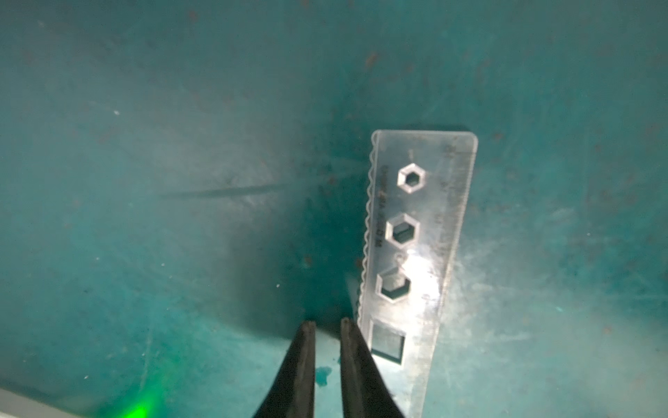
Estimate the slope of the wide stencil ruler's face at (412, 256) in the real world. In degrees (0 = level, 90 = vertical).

1 deg

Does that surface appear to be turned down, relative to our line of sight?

Yes

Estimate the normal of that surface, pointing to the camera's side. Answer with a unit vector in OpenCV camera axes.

(-0.04, 0.35, -0.94)

